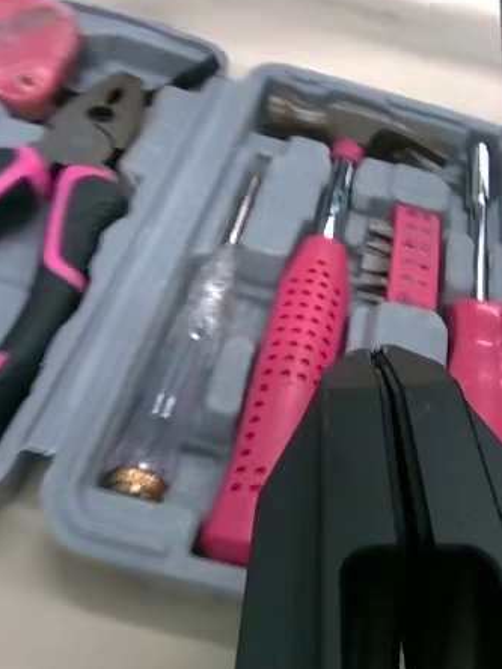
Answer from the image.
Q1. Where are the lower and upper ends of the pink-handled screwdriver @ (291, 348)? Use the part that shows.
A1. (219, 560) and (360, 145)

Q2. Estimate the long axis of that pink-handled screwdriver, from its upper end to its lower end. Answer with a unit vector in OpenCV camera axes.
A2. [-0.30, 0.75, -0.59]

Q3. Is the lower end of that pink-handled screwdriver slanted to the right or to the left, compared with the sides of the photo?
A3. left

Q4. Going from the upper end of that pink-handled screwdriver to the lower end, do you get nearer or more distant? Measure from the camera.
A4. nearer

